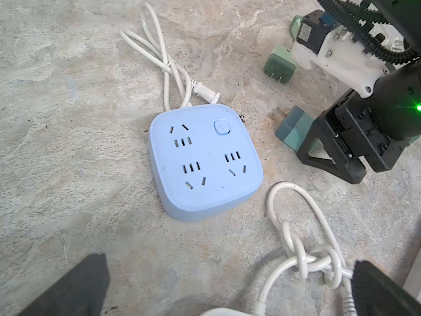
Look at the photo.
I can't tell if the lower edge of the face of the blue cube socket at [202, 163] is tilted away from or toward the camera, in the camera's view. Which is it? Toward the camera
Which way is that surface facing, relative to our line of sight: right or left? Right
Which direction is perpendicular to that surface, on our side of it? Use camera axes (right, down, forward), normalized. [0.24, -0.45, -0.86]
